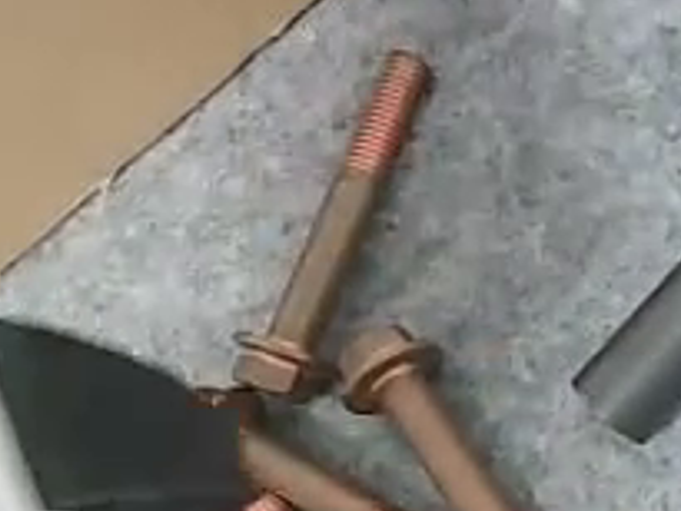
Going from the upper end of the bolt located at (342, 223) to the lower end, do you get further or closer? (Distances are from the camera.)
closer
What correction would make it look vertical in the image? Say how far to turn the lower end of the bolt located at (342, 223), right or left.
turn it 23 degrees right
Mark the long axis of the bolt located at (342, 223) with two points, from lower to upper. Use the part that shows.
(269, 393) and (413, 55)
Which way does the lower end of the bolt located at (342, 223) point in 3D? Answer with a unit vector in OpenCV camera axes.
x=-0.37, y=0.91, z=-0.19
